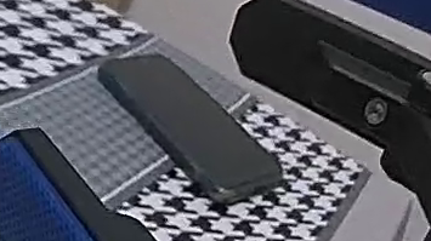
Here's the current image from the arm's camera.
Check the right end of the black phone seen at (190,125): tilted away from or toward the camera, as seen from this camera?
Toward.
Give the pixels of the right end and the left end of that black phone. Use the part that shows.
(265,201) and (111,51)
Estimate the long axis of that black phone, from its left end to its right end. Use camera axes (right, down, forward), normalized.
[0.68, 0.58, -0.45]
